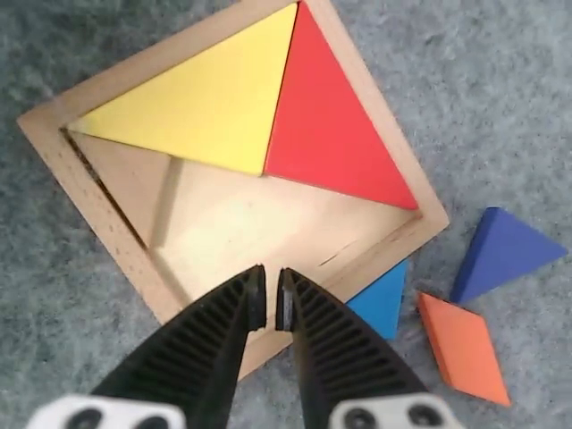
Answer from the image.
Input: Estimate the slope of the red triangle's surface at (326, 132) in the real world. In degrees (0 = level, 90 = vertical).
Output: 1°
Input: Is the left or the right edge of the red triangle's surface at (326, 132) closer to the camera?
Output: Left
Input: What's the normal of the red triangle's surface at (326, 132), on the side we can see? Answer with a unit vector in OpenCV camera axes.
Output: (0.25, 0.01, -0.97)
